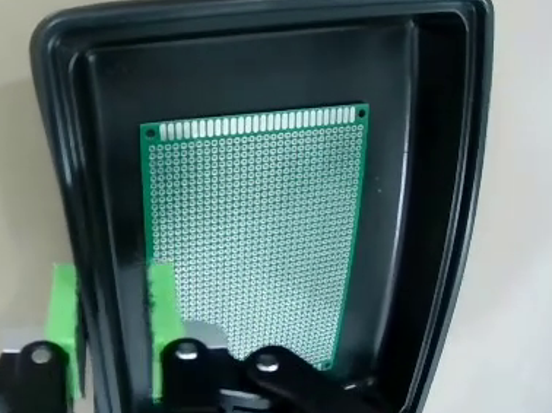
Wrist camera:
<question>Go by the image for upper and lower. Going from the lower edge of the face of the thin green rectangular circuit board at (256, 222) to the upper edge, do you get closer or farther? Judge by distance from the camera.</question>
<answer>closer</answer>
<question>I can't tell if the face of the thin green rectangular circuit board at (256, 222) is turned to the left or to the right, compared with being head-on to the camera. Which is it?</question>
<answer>to the right</answer>
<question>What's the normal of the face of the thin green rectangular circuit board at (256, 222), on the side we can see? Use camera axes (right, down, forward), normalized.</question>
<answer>x=0.37, y=0.43, z=-0.83</answer>
